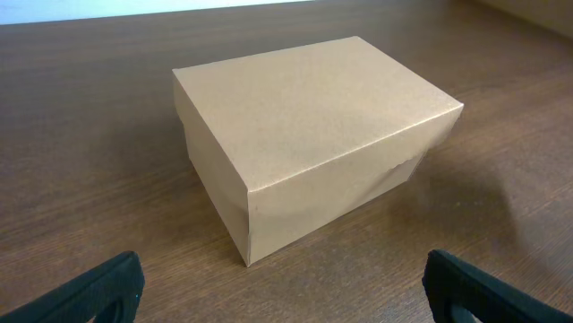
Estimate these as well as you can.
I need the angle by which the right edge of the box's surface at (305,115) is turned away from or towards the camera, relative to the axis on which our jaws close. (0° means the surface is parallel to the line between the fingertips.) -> 6 deg away
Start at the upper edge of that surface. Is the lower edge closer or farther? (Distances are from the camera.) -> Closer
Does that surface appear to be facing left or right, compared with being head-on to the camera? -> Right
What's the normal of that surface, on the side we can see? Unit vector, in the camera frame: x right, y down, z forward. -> x=0.11, y=-0.68, z=-0.73
